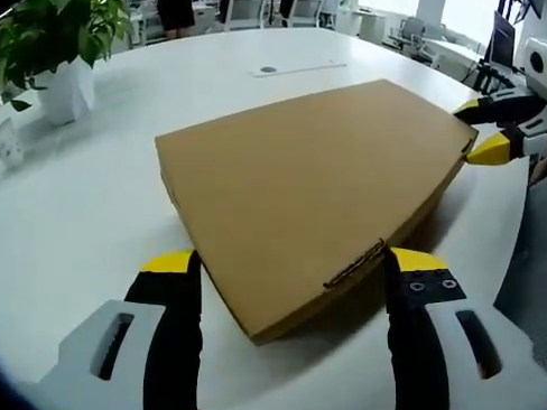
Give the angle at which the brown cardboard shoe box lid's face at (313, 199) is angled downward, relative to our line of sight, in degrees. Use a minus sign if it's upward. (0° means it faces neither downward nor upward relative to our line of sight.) -39
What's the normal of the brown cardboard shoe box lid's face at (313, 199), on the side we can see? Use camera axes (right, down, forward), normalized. [0.03, -0.60, -0.80]
